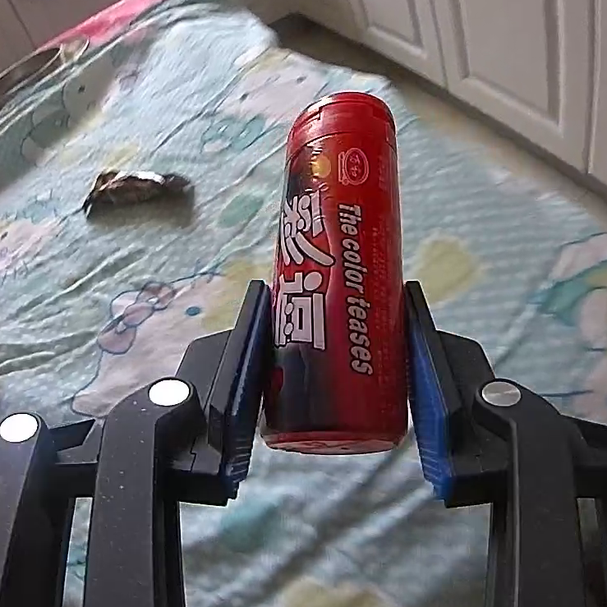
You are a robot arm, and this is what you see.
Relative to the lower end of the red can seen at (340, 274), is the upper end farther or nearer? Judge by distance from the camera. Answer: farther
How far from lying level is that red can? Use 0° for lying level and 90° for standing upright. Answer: 11°
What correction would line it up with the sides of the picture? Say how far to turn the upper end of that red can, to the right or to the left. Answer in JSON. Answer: {"turn": "none", "degrees": 0}
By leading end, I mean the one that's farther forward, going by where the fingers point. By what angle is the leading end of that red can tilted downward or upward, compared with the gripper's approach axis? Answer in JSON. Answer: {"direction": "up", "degrees": 38}
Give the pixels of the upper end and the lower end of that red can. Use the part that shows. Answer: (340, 91) and (341, 455)
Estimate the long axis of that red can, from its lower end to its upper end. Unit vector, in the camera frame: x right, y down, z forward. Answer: x=0.03, y=-0.92, z=0.38
